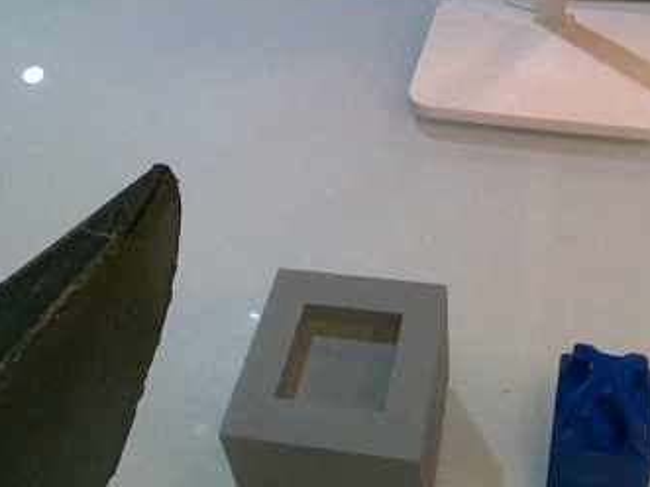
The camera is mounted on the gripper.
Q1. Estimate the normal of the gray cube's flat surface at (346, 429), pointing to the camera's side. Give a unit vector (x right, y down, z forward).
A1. x=-0.12, y=-0.64, z=-0.76

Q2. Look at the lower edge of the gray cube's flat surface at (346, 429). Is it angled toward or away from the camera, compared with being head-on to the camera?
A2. toward

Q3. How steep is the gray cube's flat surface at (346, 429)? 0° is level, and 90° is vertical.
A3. 3°

